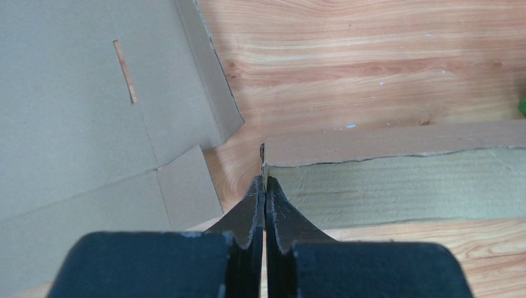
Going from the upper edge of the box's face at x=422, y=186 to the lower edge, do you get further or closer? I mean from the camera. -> Further.
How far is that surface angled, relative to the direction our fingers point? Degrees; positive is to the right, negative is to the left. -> 0
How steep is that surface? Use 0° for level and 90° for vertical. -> 12°.
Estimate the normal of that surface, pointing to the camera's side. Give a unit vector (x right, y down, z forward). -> (-0.01, 0.10, -0.99)
